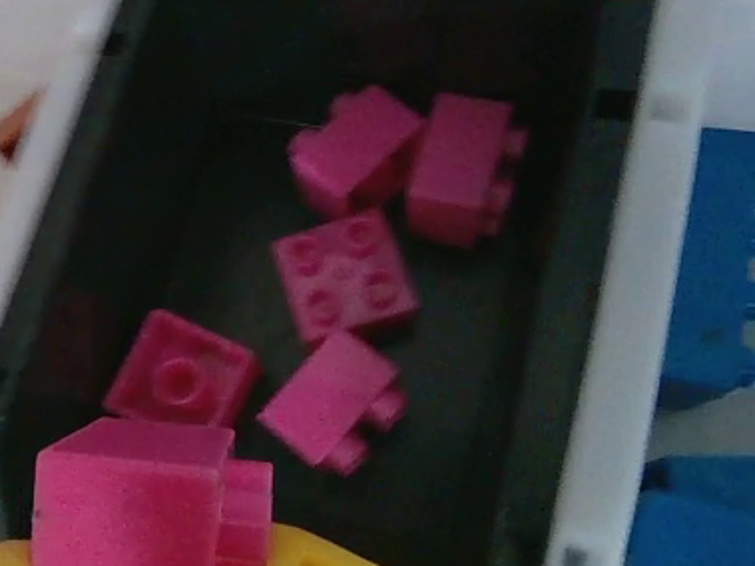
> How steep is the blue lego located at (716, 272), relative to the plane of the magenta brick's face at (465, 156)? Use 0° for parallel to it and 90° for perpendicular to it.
1 degree
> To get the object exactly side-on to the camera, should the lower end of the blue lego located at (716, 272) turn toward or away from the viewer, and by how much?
turn it away from the viewer by 20 degrees
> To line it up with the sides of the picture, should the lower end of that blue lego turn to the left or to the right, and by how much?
turn it right by 6 degrees
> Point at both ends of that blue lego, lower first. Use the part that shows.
(702, 413) and (730, 128)
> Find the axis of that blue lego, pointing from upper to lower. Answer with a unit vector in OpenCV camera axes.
(-0.17, 0.95, -0.28)
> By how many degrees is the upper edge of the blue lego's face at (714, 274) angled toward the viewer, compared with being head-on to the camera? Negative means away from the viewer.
-18
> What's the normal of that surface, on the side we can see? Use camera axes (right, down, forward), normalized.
(-0.01, -0.29, -0.96)
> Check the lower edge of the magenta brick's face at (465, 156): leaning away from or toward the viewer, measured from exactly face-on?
toward
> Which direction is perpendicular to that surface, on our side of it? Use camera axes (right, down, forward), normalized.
(-0.03, -0.27, -0.96)
